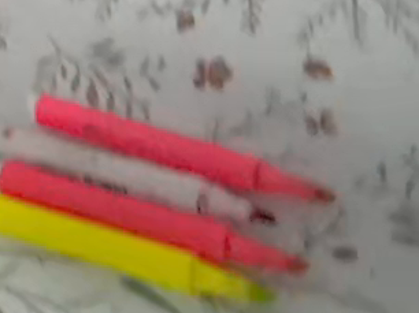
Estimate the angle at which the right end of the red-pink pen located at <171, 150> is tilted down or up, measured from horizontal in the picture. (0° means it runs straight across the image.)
17 degrees down
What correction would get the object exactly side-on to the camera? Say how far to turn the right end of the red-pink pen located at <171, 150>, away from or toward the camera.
turn it 19 degrees away from the camera
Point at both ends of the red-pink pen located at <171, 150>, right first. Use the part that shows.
<333, 199> and <33, 108>
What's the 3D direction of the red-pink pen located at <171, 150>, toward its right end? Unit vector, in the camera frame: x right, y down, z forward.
(0.93, 0.23, -0.30)
